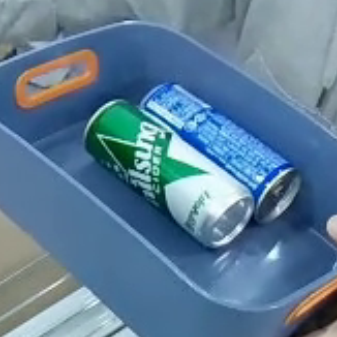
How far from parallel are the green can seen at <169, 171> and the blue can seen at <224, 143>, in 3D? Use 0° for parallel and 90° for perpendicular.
3 degrees
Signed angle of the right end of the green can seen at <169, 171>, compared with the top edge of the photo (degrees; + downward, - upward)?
37
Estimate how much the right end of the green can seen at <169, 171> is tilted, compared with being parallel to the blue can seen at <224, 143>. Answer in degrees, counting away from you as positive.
-3
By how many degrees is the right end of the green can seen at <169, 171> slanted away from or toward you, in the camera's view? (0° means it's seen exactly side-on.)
29 degrees toward
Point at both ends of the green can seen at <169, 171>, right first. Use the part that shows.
<244, 229> and <92, 117>
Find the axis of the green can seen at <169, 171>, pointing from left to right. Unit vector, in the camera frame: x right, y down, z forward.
x=0.70, y=0.53, z=-0.49
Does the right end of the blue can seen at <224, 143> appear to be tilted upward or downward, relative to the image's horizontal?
down
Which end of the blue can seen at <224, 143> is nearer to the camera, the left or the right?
right
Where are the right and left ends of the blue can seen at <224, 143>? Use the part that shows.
<295, 199> and <151, 89>
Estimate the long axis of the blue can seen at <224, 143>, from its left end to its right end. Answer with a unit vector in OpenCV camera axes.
x=0.70, y=0.56, z=-0.44
